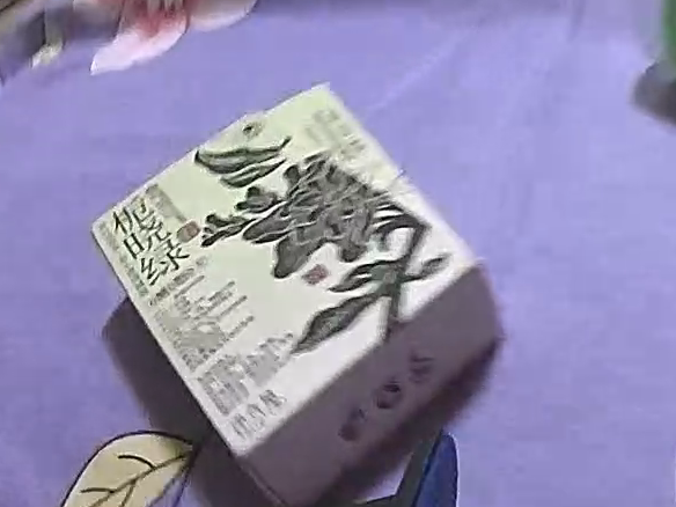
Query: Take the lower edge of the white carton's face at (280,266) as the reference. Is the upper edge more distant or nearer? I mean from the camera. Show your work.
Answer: Normal (right, down, forward): [-0.27, -0.65, -0.71]
Result: more distant
